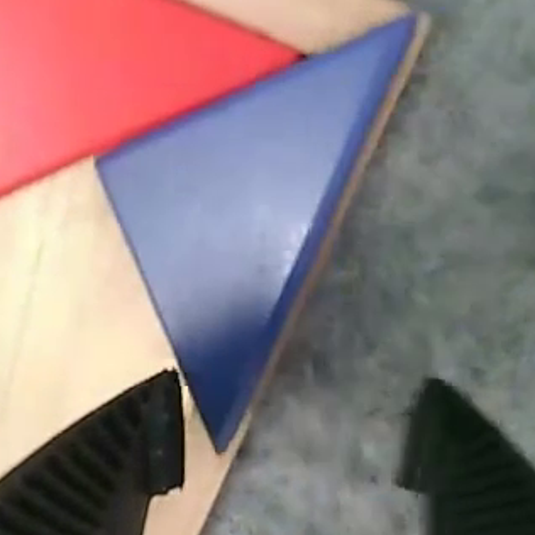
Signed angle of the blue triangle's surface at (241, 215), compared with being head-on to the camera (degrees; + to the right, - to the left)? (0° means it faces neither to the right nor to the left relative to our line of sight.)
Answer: -5
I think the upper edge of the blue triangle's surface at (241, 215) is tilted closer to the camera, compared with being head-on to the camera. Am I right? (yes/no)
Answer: Yes.
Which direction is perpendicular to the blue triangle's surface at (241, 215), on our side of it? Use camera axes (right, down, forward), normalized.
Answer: x=-0.06, y=0.32, z=-0.94
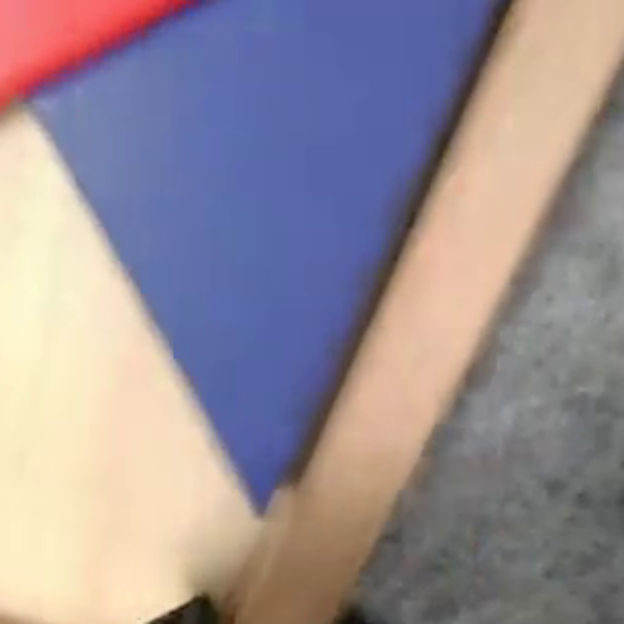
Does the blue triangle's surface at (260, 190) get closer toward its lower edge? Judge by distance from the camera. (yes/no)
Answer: No.
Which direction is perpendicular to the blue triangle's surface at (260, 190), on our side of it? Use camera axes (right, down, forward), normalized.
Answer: x=0.00, y=0.32, z=-0.95
